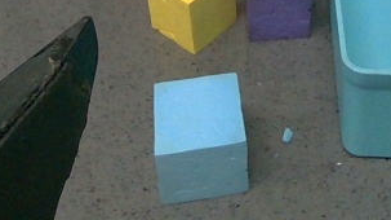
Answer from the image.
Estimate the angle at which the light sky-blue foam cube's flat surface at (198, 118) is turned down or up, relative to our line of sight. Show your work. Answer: Normal (right, down, forward): [-0.09, -0.60, -0.79]
Result: up by 36 deg
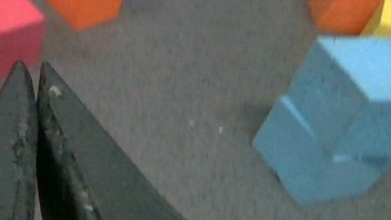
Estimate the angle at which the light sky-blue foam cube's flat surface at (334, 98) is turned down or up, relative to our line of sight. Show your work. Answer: Normal (right, down, forward): [-0.85, 0.10, -0.52]
Result: down by 9 deg
